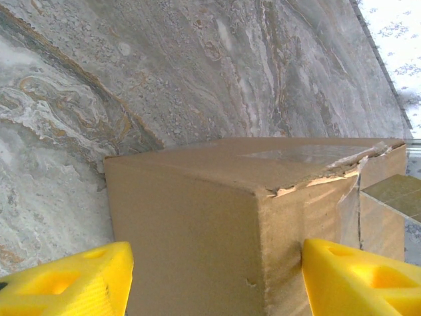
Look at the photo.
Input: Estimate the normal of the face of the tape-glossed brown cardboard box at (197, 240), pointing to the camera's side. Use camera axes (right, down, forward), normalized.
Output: x=-0.76, y=0.17, z=-0.62
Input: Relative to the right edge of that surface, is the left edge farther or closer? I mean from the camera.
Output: farther
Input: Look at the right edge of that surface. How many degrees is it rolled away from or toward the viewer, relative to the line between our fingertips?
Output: 49° toward
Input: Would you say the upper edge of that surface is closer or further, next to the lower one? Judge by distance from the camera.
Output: closer
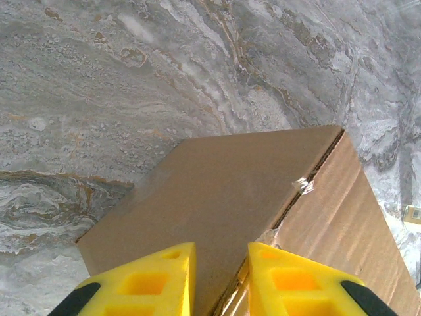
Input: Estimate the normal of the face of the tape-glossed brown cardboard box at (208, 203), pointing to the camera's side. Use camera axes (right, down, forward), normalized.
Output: x=-0.54, y=-0.76, z=-0.36
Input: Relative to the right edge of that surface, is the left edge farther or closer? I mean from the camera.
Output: farther
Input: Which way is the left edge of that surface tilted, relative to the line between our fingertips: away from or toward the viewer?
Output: away
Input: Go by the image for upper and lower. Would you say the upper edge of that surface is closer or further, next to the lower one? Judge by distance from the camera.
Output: further
